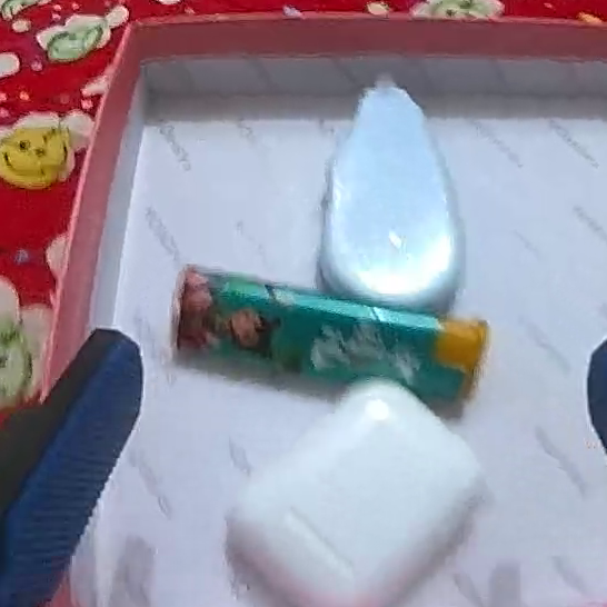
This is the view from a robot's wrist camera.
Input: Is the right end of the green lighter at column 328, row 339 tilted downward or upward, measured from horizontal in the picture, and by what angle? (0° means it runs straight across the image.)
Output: 13° downward
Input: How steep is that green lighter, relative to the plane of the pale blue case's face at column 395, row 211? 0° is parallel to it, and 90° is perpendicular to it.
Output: 1°
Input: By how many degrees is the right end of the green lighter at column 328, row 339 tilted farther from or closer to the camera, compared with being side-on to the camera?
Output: 3° closer to the camera
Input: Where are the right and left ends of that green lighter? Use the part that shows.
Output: column 480, row 370 and column 176, row 301
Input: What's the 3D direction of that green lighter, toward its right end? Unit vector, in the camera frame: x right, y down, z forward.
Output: [0.97, 0.22, -0.10]
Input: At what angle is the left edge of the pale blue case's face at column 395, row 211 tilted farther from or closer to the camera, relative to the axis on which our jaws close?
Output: 5° closer to the camera
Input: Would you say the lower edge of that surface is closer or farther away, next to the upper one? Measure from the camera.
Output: closer
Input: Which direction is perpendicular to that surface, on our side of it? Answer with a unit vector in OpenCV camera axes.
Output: [0.02, -0.42, -0.91]
